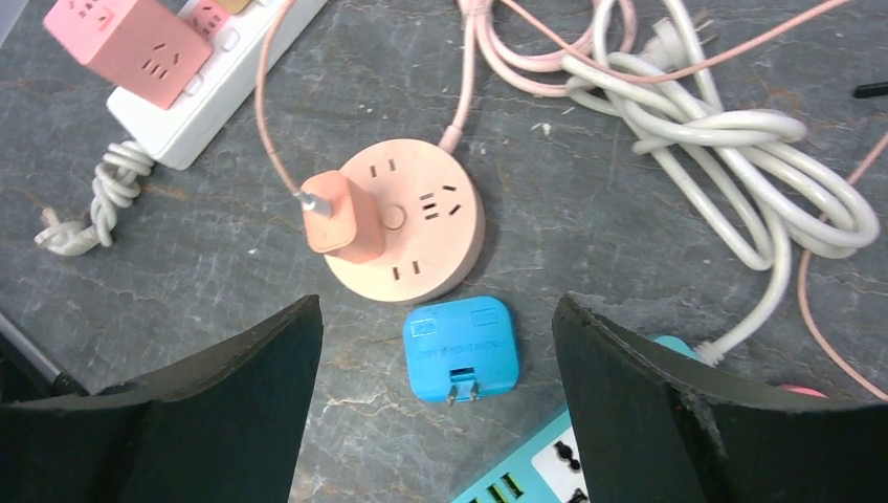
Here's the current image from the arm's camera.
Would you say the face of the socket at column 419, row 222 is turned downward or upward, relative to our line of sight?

Up

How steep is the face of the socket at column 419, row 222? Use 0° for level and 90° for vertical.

1 degree

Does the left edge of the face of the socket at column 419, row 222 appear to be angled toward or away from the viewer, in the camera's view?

Away

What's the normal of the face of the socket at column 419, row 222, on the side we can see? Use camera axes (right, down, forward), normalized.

[-0.24, -0.17, -0.96]

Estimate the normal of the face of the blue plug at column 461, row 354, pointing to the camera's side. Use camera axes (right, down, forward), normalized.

[-0.23, -0.15, -0.96]

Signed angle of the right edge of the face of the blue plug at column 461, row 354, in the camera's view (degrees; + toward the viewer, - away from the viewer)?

11

